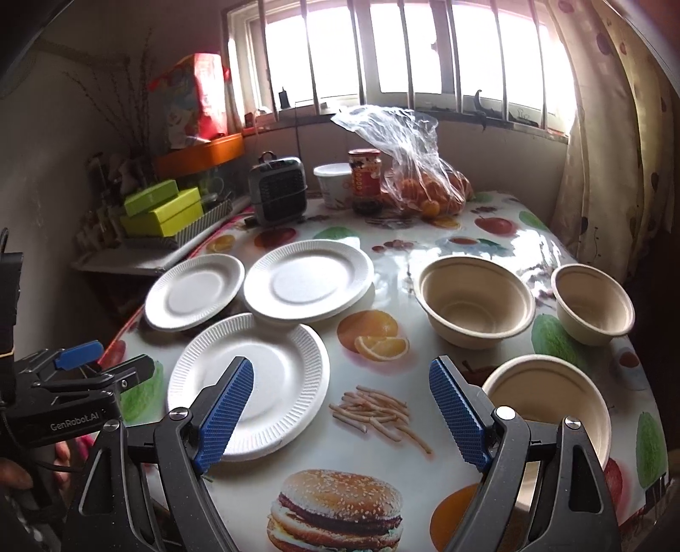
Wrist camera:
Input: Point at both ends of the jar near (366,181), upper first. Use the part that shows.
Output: (366,148) and (366,215)
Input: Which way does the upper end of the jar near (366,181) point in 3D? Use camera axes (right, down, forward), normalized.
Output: (-0.04, -0.81, -0.58)
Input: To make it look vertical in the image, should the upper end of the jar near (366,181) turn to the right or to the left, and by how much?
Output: 0°
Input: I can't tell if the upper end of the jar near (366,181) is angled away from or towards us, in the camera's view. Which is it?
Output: towards us
